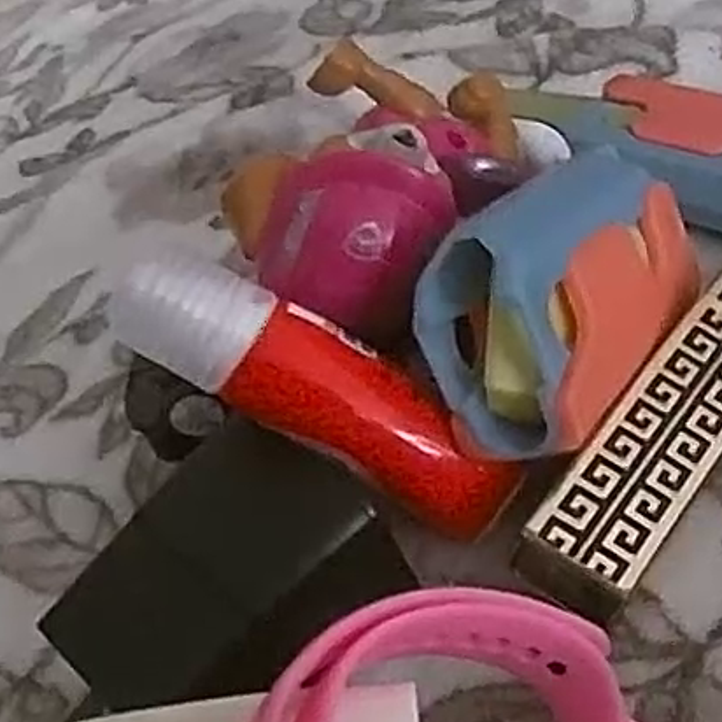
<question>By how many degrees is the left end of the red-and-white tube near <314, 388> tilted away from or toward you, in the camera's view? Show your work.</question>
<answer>Ends: left <125, 275>; right <500, 510>
Axis, right to left (right, down, forward): x=-0.82, y=-0.57, z=-0.04
Result: 1° toward</answer>
